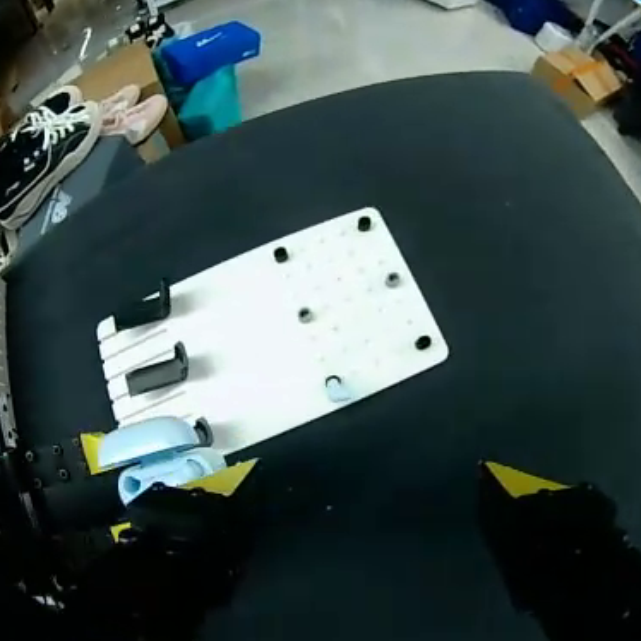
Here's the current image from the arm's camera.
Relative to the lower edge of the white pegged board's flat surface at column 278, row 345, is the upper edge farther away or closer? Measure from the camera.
Farther away.

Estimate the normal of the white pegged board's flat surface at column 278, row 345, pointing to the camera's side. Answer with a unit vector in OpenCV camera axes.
[-0.05, -0.28, -0.96]

